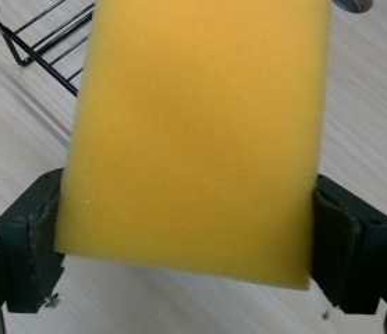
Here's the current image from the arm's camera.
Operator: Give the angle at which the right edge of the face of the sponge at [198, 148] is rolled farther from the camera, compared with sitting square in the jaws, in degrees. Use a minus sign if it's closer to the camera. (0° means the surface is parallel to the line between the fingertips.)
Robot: -2
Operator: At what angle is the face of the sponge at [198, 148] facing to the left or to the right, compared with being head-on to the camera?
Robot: 7° right
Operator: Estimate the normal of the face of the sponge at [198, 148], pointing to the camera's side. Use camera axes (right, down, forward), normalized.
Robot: (0.11, -0.06, -0.99)
